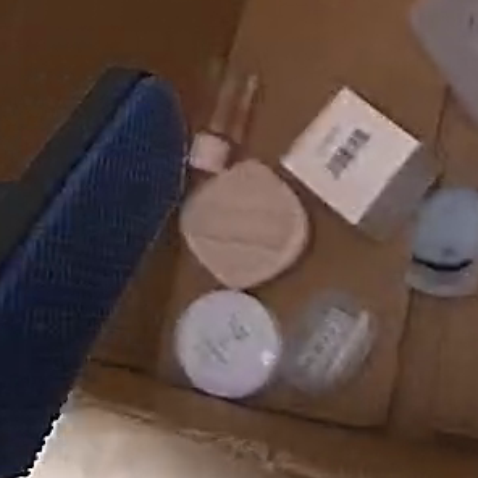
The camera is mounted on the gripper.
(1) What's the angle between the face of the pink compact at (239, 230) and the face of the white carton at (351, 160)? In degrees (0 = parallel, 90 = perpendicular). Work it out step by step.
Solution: Normal (right, down, forward): [-0.42, -0.21, -0.88]
Other normal: [-0.47, -0.21, -0.86]
Result: 3 degrees
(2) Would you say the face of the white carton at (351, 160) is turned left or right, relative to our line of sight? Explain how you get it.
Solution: Normal (right, down, forward): [-0.47, -0.21, -0.86]
Result: left
